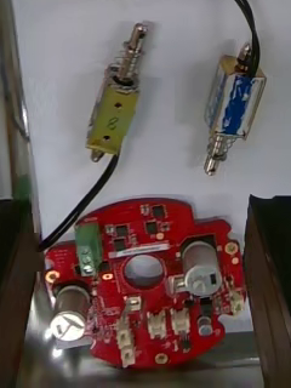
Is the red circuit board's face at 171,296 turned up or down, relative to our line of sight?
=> down
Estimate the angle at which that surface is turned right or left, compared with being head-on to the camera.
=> 5° right
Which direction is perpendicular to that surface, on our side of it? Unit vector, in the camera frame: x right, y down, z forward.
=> x=0.02, y=0.54, z=-0.84
